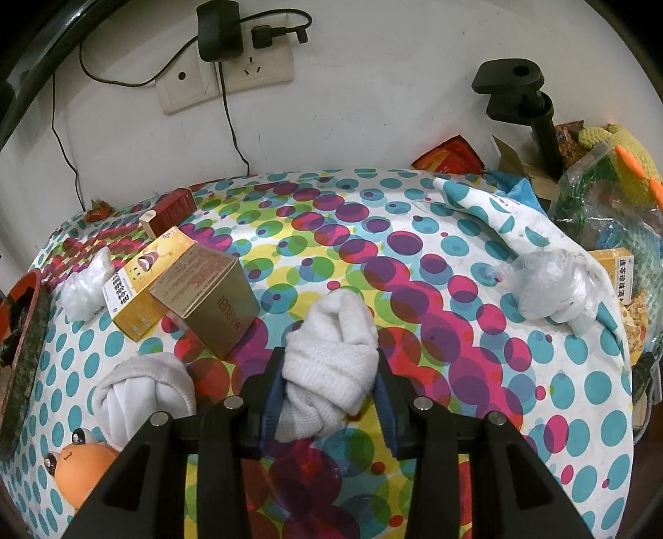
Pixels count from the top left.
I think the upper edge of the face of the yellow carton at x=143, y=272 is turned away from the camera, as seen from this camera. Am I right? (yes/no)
yes
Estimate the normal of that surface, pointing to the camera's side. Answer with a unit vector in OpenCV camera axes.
[-0.06, -0.69, -0.72]
